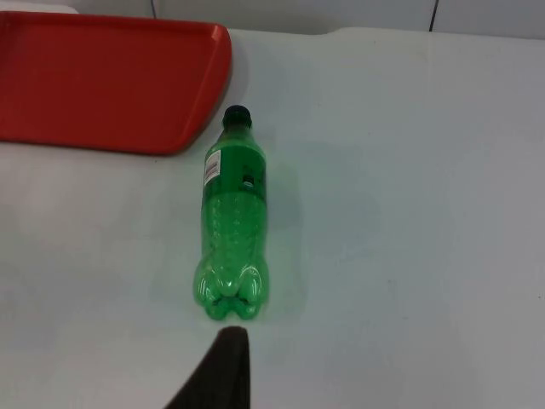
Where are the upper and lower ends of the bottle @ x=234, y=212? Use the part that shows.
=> x=234, y=105 and x=233, y=319
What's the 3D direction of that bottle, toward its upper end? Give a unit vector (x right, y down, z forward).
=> (-0.04, -0.79, 0.61)
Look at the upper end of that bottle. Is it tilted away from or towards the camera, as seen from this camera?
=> Away.
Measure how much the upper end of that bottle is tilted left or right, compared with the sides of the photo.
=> 0°.
